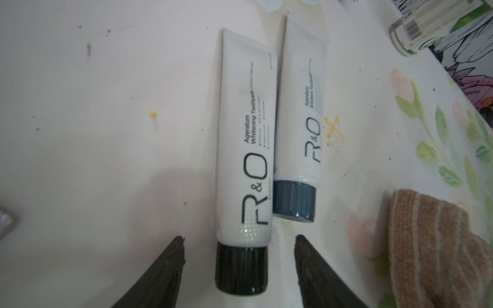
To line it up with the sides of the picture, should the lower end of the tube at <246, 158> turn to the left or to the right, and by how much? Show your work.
Ends: lower <240, 295>; upper <251, 30>
Result: Turn it right by 2°.
